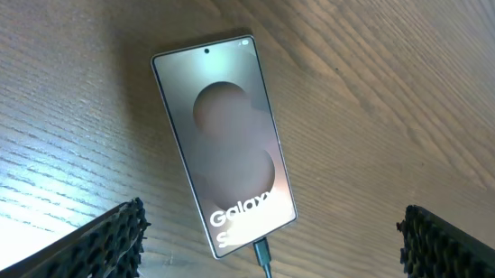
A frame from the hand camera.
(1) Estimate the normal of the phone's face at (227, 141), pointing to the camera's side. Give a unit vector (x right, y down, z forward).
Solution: (0.37, 0.14, -0.92)
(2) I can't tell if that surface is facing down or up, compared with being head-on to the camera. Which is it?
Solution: down
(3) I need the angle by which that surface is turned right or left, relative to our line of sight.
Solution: 18 degrees right
